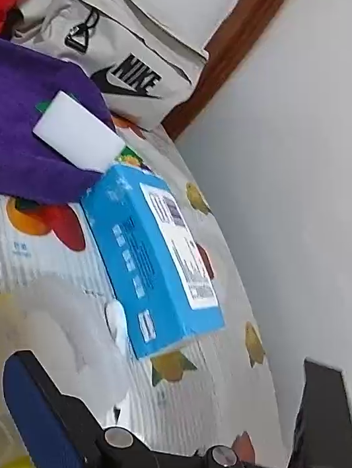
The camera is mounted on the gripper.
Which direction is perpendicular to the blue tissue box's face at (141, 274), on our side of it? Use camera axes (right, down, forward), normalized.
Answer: [-0.52, -0.04, -0.85]
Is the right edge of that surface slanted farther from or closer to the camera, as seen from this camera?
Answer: closer
